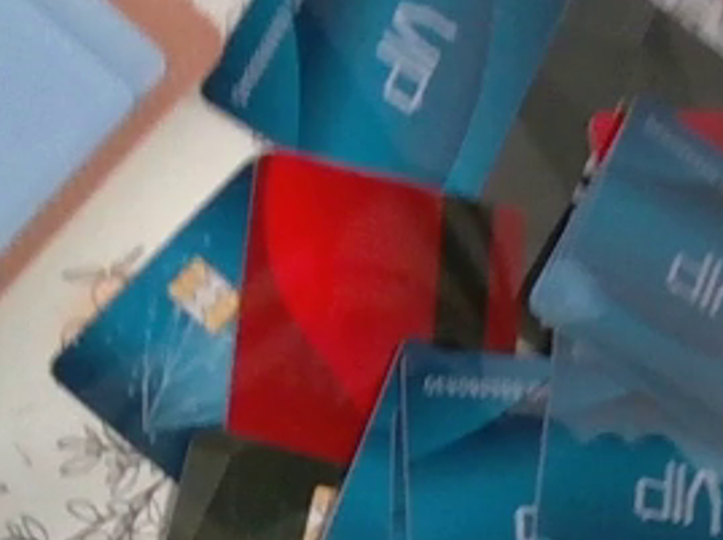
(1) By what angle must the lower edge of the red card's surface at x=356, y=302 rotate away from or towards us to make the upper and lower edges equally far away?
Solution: Turn it away from us by 14 degrees
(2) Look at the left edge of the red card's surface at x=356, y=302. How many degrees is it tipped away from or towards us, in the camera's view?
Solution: Towards by 20 degrees
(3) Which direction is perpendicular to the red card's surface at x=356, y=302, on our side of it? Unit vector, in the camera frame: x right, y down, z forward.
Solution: [0.33, -0.26, -0.91]
